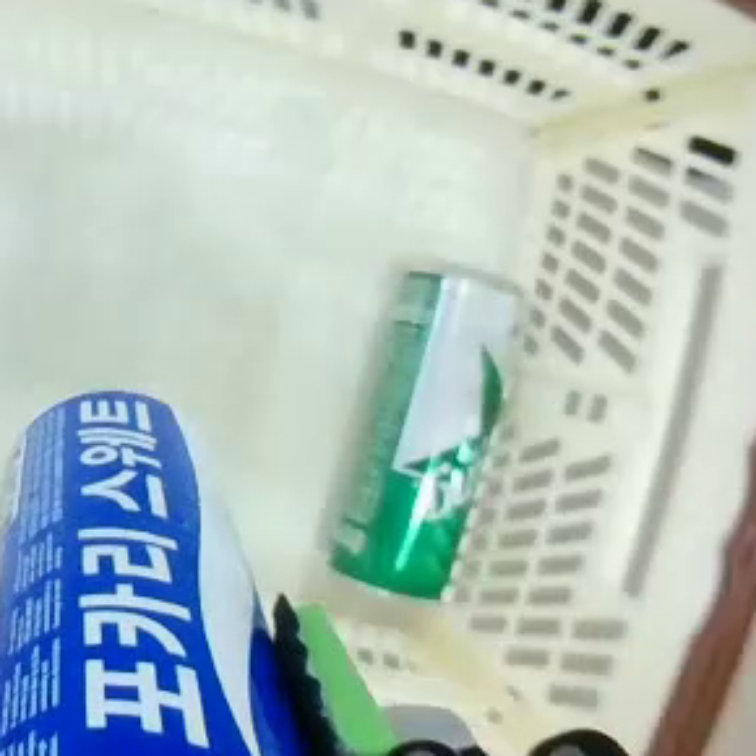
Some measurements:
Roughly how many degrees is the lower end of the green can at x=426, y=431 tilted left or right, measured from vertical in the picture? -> 14 degrees left
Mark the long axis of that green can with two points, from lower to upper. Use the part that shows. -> x=382, y=591 and x=462, y=270
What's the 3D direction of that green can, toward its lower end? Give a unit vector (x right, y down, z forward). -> (-0.24, 0.97, -0.03)
